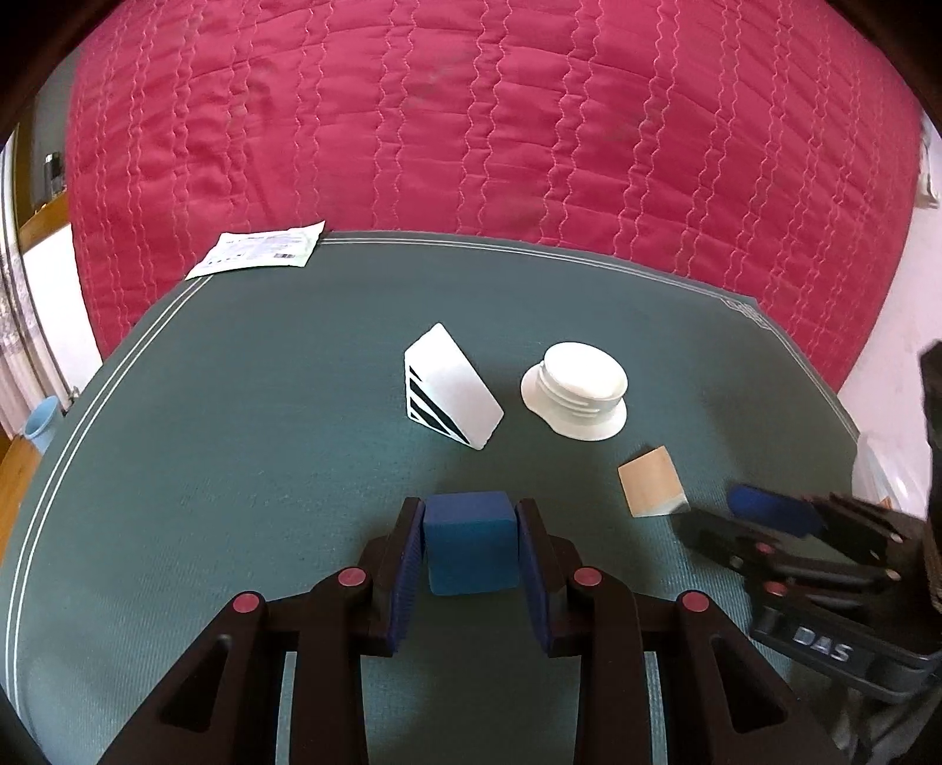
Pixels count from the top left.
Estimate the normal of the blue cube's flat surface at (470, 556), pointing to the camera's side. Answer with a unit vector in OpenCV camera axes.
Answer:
(0.07, 0.12, -0.99)
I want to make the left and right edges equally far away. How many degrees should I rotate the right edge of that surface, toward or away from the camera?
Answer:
turn it 5 degrees toward the camera
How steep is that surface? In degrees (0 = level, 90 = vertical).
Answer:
55 degrees
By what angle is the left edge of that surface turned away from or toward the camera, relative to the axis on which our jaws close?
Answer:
4 degrees toward the camera
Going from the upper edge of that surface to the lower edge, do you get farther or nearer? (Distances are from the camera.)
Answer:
farther
